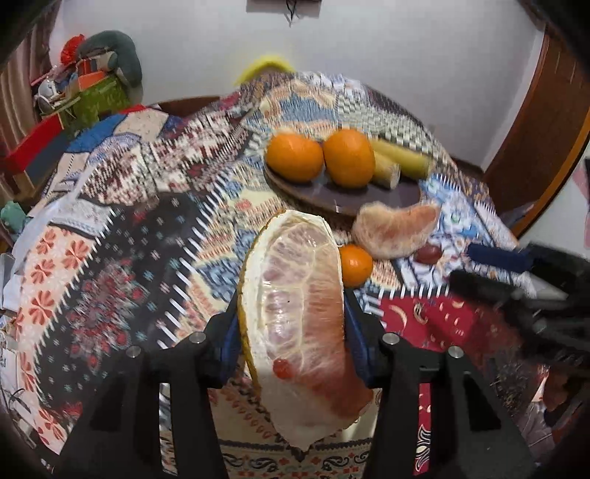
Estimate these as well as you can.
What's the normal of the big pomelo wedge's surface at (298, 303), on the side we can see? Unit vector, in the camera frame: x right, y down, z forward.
[0.34, -0.47, -0.82]
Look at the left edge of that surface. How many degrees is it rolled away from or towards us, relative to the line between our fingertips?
19 deg towards us.
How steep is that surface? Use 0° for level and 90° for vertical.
15 deg.
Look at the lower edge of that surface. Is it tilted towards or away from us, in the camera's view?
Towards us.
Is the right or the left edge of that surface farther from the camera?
The right edge.
